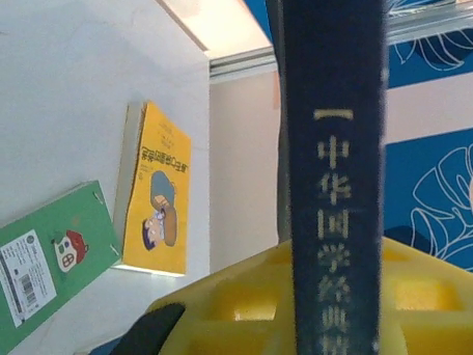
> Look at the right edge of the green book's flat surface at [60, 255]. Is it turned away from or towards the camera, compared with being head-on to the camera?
away
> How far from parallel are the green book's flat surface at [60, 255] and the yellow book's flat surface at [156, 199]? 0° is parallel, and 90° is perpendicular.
3°
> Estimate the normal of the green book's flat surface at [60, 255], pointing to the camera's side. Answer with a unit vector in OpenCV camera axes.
x=0.91, y=-0.15, z=-0.38
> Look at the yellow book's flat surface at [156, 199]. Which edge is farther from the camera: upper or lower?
upper
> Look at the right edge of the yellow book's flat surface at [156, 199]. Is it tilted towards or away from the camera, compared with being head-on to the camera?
away
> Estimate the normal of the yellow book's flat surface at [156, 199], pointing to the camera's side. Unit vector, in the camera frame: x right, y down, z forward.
x=0.93, y=-0.12, z=-0.34
